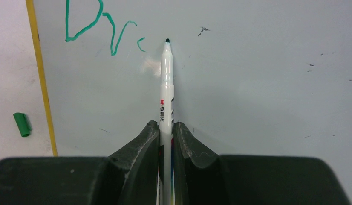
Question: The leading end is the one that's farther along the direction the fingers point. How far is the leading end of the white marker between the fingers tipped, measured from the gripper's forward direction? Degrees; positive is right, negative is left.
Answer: 0

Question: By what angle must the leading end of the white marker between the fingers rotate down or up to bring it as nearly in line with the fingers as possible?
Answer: turn it down by 33°

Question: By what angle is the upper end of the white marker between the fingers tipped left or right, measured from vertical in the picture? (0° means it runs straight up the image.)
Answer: 0°

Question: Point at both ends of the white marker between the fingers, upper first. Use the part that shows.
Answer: (x=167, y=38) and (x=166, y=204)

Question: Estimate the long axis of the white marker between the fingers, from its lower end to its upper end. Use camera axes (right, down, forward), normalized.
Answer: x=0.00, y=-0.99, z=0.13

